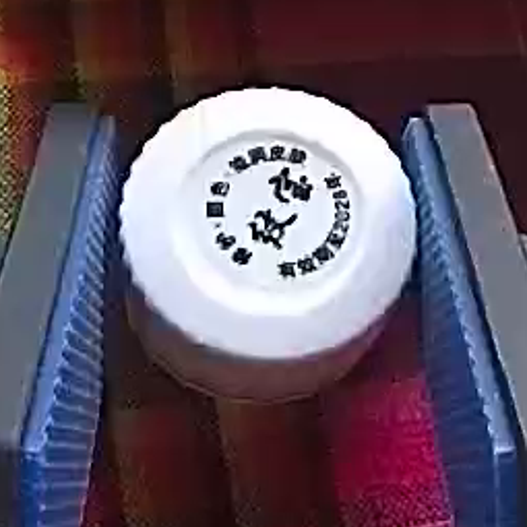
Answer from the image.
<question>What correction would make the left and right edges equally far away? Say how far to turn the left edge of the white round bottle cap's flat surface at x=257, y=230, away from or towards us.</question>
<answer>Turn it 8° away from us.</answer>
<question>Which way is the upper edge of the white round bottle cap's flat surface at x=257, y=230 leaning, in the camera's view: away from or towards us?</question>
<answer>Away.</answer>
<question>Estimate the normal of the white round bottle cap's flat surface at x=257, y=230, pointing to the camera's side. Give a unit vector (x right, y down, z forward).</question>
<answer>(0.14, -0.30, -0.94)</answer>
